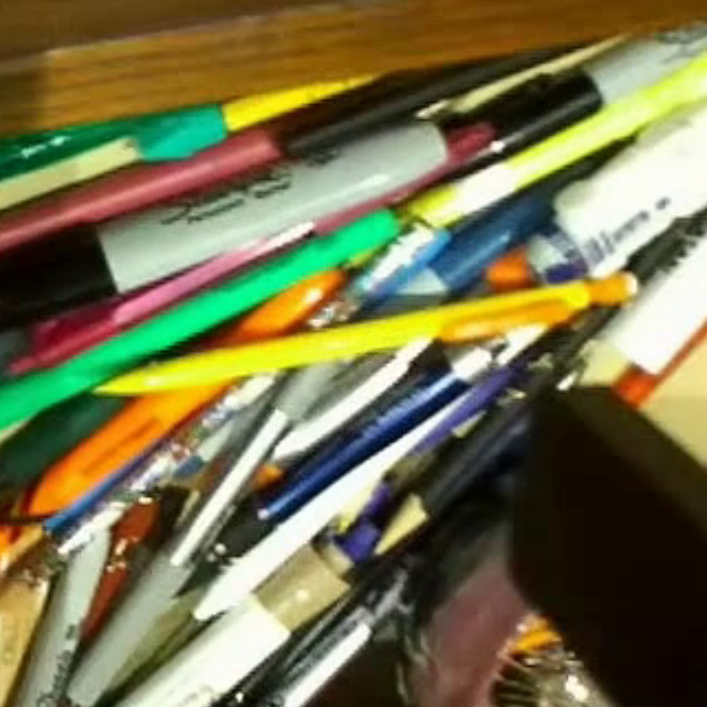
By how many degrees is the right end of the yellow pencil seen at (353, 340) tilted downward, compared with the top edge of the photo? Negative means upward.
-10
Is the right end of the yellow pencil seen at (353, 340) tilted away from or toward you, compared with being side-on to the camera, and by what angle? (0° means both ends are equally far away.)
Away from me by 17 degrees
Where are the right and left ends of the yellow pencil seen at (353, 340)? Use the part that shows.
(634, 288) and (99, 387)
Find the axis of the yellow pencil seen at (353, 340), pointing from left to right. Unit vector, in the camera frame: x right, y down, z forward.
[0.94, -0.19, 0.29]
